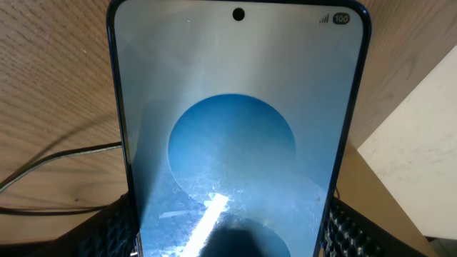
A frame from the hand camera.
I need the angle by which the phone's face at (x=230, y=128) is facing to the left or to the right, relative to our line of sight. 3 degrees left
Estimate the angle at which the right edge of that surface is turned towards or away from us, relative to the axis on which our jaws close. 2 degrees towards
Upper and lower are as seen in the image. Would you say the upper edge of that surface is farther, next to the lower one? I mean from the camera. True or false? false
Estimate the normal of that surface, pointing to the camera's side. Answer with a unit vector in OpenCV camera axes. (-0.05, 0.33, -0.94)
